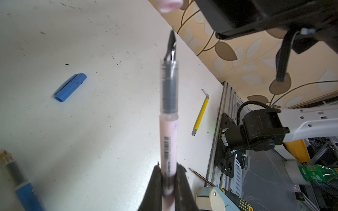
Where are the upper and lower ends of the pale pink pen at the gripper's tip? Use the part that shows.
column 169, row 30 and column 168, row 210
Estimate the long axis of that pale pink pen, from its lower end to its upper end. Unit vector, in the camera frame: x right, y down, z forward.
x=0.01, y=-0.96, z=-0.28
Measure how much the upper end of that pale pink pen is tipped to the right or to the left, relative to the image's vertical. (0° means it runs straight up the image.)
0°
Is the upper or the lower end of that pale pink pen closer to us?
the upper end
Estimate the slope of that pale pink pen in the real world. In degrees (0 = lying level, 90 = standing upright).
37°
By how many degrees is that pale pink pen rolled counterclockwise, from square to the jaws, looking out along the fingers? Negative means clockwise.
0
